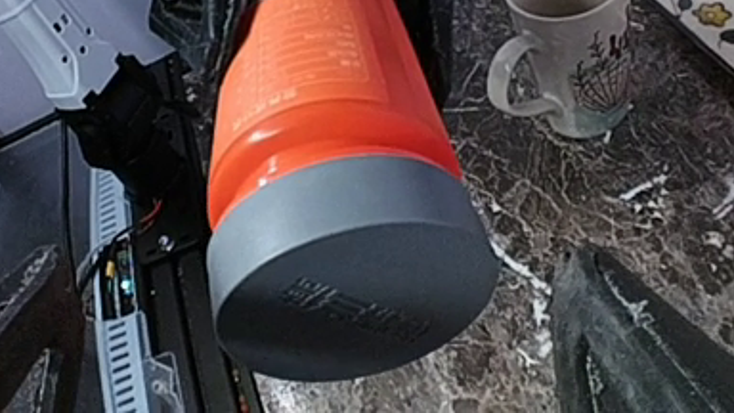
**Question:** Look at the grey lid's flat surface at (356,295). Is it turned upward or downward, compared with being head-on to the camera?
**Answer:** down

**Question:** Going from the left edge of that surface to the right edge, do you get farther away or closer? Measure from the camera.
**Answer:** farther away

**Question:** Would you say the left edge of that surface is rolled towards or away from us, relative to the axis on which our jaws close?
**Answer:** towards

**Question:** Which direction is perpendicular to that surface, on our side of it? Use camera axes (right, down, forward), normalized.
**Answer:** (0.20, 0.70, -0.68)

